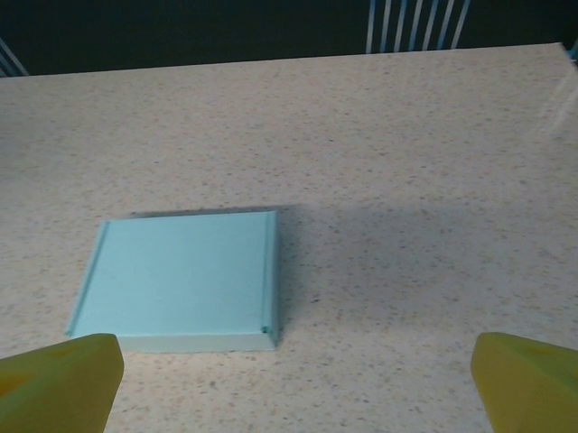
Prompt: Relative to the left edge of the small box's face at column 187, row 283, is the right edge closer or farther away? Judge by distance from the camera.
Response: closer

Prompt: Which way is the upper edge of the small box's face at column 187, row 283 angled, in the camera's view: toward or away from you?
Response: away

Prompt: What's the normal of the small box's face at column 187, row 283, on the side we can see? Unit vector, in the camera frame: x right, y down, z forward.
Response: [-0.10, -0.54, -0.83]

